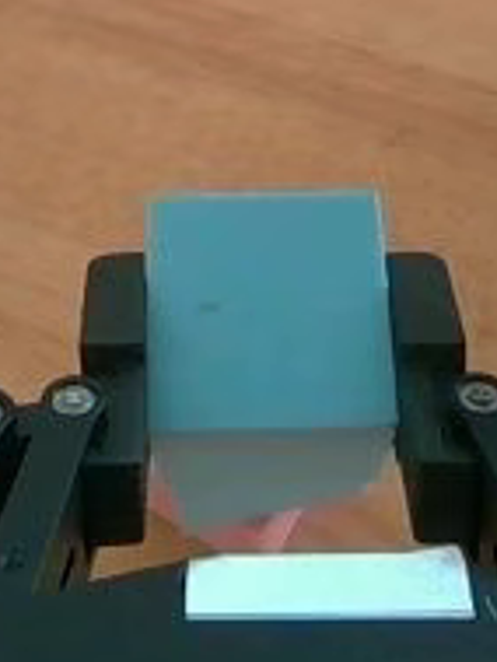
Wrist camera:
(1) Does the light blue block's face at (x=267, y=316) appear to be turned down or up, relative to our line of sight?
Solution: Up.
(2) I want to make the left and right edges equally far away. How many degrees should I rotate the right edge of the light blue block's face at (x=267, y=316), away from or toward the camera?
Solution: Turn it 1° away from the camera.
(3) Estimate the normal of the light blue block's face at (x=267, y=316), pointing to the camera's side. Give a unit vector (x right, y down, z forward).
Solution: [-0.02, -0.33, -0.94]
